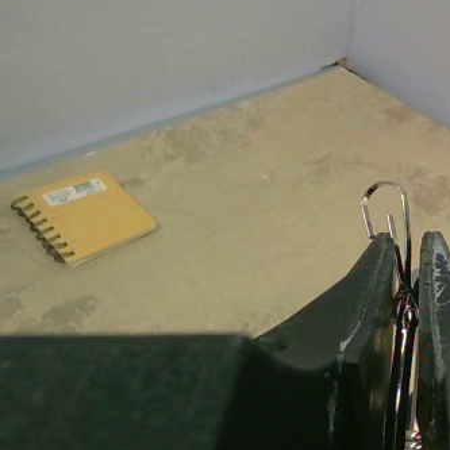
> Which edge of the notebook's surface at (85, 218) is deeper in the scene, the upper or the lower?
Upper.
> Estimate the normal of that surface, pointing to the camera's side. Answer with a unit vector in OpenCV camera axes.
[0.04, -0.71, -0.70]
